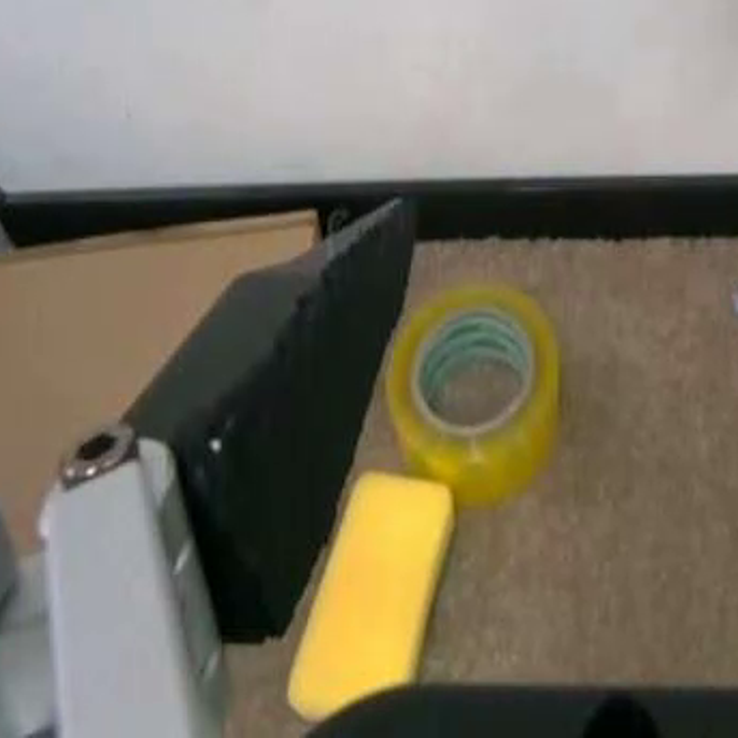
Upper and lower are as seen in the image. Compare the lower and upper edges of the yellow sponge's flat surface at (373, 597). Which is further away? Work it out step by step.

Normal (right, down, forward): [-0.20, -0.59, -0.78]
Result: The upper edge

